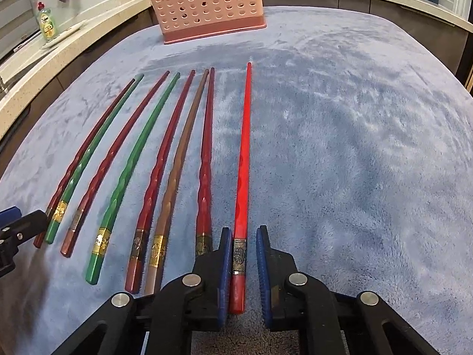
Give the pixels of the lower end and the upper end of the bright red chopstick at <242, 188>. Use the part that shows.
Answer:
<236, 314> and <249, 62>
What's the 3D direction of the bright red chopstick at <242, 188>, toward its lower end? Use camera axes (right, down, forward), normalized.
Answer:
x=-0.06, y=0.80, z=-0.60
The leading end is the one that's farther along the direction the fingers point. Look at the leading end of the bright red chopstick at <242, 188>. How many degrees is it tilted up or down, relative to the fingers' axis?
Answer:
Up by 38 degrees.
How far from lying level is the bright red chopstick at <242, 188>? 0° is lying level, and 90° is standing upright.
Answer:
1 degree.
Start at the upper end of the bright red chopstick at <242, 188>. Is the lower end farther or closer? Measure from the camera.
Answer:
Closer.
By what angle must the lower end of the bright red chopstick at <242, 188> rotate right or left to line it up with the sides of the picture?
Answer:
Turn it right by 3 degrees.
